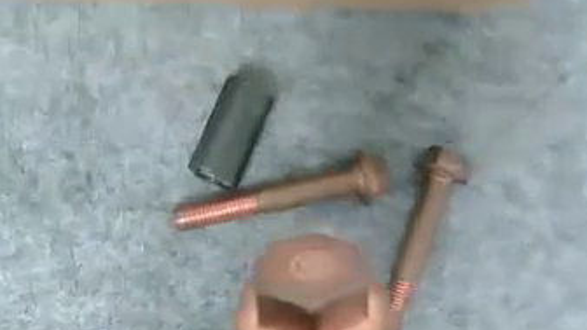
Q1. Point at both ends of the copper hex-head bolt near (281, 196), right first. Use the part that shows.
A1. (388, 173) and (171, 220)

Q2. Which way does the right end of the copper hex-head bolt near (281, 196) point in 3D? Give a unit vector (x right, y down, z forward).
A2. x=0.97, y=-0.21, z=0.12

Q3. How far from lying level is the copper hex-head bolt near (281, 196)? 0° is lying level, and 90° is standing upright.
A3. 3°

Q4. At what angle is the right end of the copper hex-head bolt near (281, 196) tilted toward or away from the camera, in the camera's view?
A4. away by 6°

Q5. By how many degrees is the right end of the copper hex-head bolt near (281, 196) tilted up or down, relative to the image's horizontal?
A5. up by 12°

